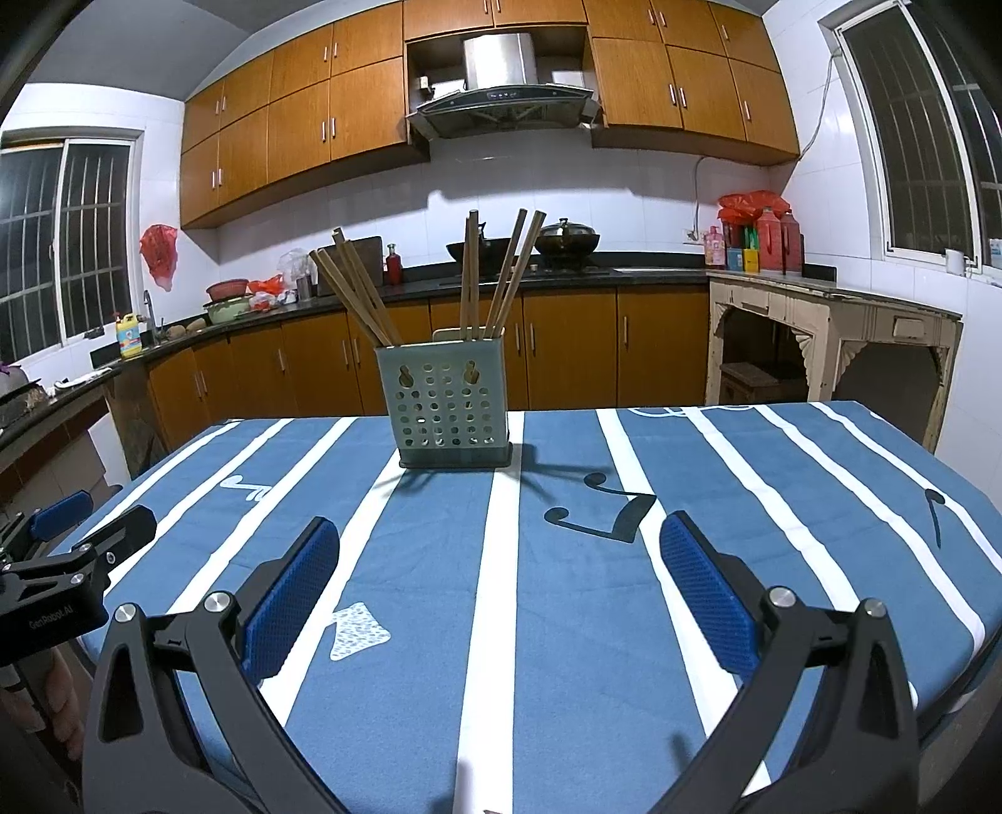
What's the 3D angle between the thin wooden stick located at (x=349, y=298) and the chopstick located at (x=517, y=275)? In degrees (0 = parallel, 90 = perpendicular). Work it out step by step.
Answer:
Ends: lower (x=385, y=348); upper (x=315, y=248)
Axis, upper to lower (right, down, forward): x=0.37, y=0.64, z=0.68
Other ends: upper (x=541, y=211); lower (x=494, y=340)
Other axis, lower to upper: x=0.33, y=-0.86, z=-0.40
Result: 46 deg.
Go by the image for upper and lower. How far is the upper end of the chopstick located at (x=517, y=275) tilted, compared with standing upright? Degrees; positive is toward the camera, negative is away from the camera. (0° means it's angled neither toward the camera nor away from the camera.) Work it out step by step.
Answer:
Ends: upper (x=541, y=211); lower (x=494, y=340)
Axis, lower to upper (right, down, forward): x=0.33, y=-0.86, z=-0.40
Up: x=-0.07, y=-0.93, z=-0.36
Result: 3
